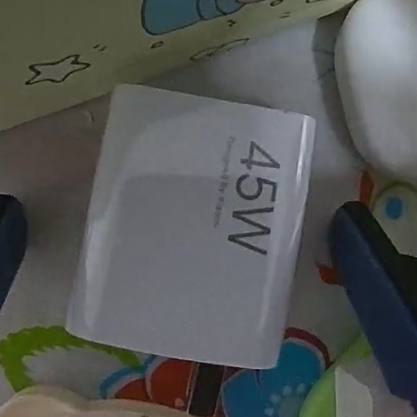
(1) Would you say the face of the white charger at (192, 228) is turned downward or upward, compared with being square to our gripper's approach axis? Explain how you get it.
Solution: Normal (right, down, forward): (0.03, -0.04, -1.00)
Fingers: (-0.08, -0.52, 0.85)
Result: Upward.
